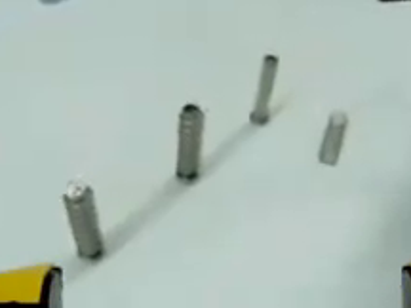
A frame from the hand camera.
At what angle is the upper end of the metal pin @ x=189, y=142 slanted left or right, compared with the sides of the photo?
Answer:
5° right
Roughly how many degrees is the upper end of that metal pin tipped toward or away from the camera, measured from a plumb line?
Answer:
0°
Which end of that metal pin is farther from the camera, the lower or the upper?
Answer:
lower
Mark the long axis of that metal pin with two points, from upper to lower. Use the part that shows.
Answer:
x=192, y=105 and x=187, y=179
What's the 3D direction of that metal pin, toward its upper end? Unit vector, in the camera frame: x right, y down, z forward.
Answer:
x=0.08, y=-0.71, z=-0.70
